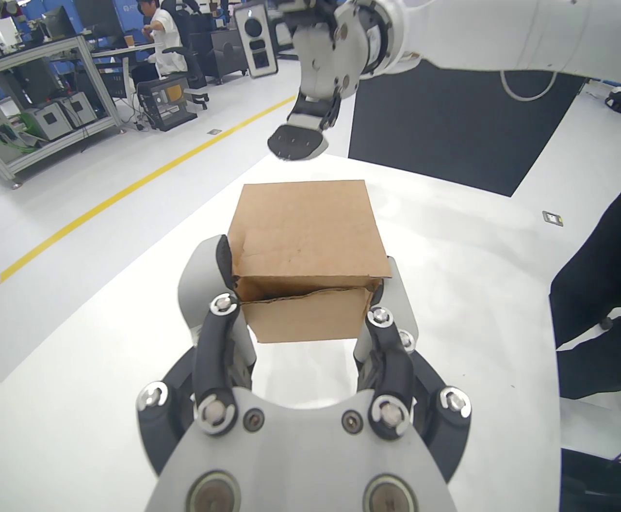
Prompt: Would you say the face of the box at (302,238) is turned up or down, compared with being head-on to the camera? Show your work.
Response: Normal (right, down, forward): [-0.03, -0.66, -0.75]
Result: Up.

